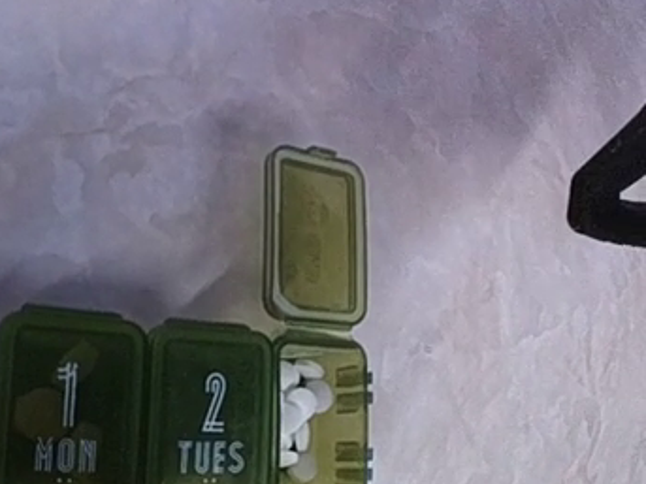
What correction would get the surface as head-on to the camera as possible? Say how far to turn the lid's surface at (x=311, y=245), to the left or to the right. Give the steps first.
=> Normal (right, down, forward): [0.63, -0.19, -0.75]
Result: Turn it 39 degrees left
